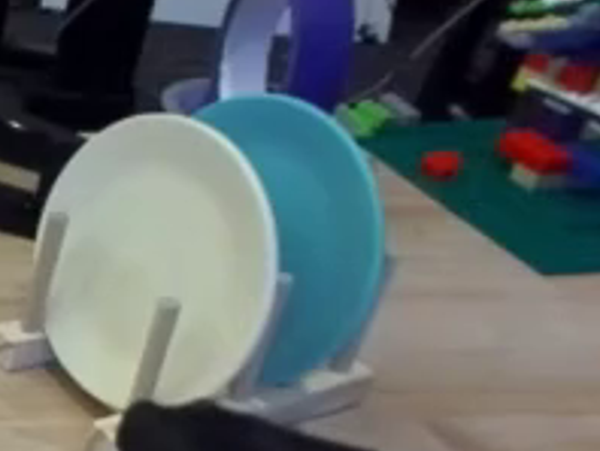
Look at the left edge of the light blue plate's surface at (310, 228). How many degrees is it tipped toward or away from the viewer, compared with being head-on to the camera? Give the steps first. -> Normal (right, down, forward): x=-0.58, y=-0.02, z=-0.82
Result: 35° away from the viewer.
